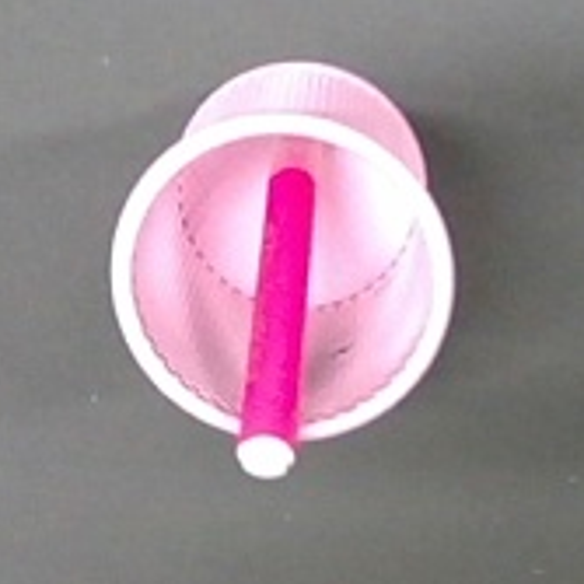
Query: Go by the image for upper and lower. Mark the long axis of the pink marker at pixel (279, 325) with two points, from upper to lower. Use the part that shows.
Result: (295, 169) and (263, 477)
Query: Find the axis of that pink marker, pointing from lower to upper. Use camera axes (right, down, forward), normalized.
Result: (0.08, -0.80, 0.59)
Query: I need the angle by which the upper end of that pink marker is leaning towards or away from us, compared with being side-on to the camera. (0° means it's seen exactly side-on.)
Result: Away by 36°.
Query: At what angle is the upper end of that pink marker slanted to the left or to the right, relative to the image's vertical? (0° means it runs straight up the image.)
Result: Right by 6°.
